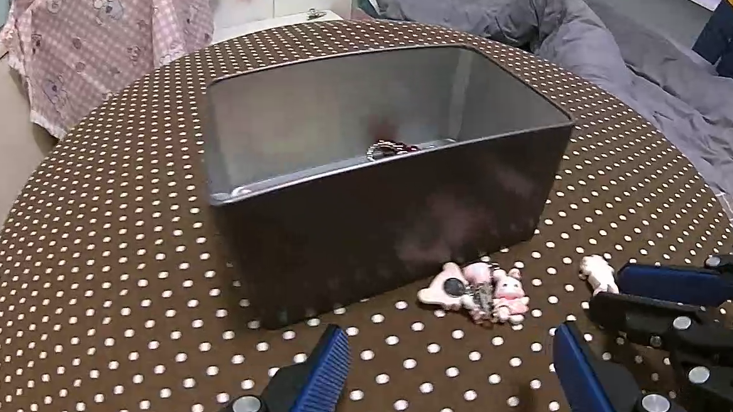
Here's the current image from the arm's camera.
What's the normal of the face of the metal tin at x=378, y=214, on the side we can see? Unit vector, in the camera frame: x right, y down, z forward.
(0.36, 0.62, -0.70)
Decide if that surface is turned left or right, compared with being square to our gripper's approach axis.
Right
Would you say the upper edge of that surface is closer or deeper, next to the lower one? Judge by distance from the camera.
Closer
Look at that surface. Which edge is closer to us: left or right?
The left edge
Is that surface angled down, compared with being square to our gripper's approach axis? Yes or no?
Yes
